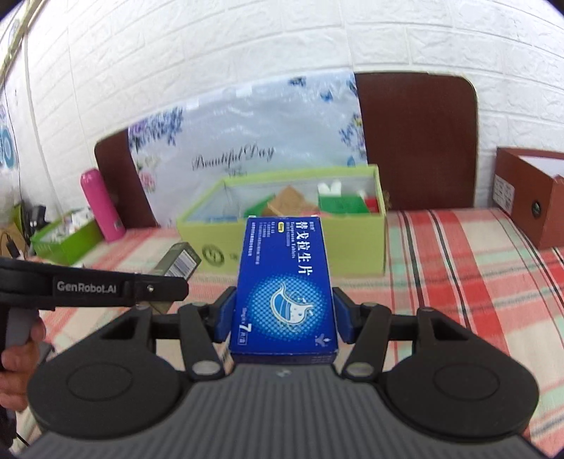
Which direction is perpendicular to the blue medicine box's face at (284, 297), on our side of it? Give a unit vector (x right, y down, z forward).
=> [-0.03, -0.76, -0.65]
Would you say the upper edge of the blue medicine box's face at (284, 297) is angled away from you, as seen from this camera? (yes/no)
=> yes
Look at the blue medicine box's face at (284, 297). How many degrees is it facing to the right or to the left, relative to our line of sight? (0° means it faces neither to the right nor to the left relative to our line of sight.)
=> 2 deg to the left
